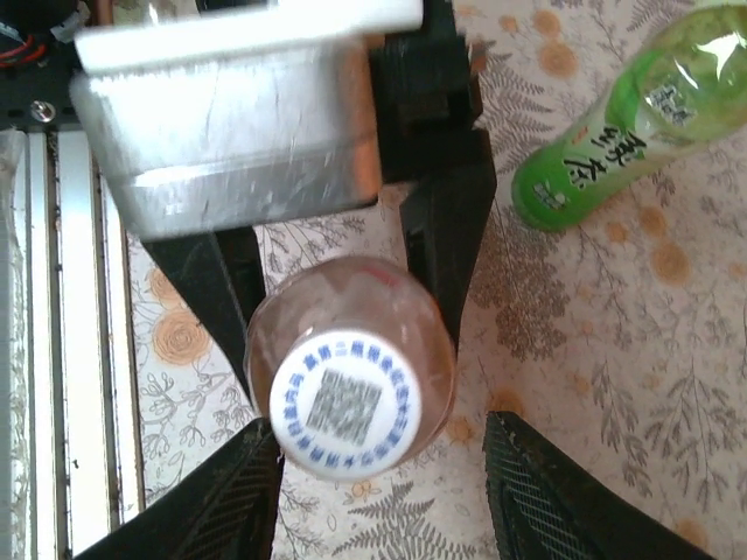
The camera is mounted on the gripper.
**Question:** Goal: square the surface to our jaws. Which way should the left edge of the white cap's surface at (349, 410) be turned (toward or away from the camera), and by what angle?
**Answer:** Turn it 2 degrees away from the camera

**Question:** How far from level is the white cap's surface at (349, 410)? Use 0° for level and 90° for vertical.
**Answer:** 17 degrees

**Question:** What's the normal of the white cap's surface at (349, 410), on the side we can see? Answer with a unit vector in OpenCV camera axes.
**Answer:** [0.02, 0.03, -1.00]

